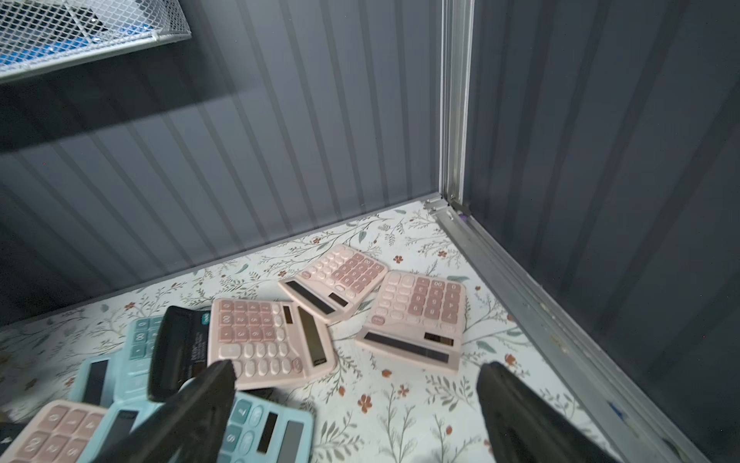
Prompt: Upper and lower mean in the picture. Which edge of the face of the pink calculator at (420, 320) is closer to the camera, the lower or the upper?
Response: The lower edge

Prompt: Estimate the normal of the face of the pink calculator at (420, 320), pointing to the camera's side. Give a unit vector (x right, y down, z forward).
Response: (-0.12, -0.85, -0.51)

